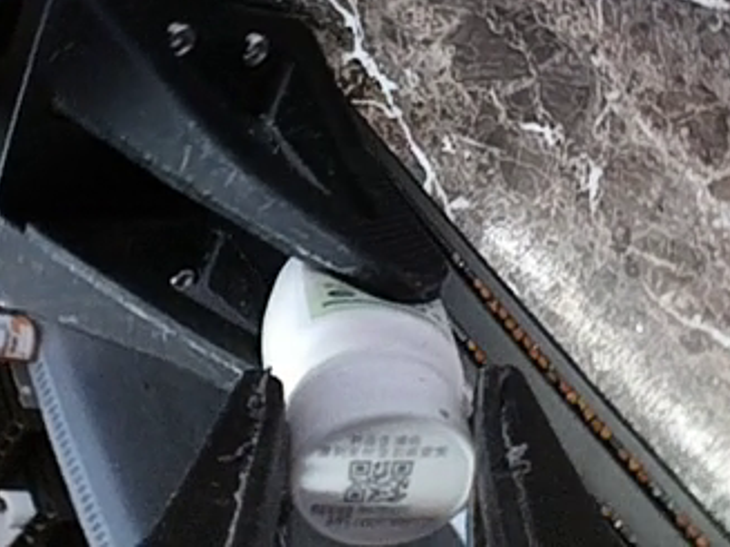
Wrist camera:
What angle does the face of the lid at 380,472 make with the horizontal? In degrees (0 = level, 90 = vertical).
54 deg
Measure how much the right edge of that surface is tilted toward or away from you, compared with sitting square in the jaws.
Away by 10 deg
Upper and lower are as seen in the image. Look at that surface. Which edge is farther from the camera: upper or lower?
Lower
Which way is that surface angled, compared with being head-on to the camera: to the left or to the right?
Right
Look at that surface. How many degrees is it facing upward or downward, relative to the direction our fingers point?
Up by 23 deg
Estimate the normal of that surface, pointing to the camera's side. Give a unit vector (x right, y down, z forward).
[0.15, 0.37, -0.92]
